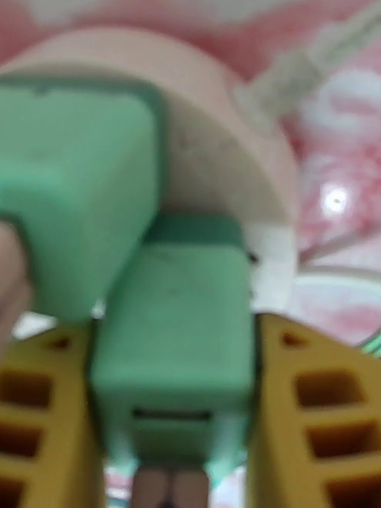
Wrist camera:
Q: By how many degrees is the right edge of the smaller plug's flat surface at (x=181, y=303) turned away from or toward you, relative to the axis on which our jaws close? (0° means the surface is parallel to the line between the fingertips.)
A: away from me by 2°
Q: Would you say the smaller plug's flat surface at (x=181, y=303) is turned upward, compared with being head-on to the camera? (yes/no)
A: yes
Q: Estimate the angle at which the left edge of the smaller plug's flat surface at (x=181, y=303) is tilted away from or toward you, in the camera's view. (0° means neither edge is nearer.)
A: toward me by 2°
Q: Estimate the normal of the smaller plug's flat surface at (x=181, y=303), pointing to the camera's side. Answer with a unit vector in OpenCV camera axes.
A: x=0.04, y=-0.76, z=-0.65
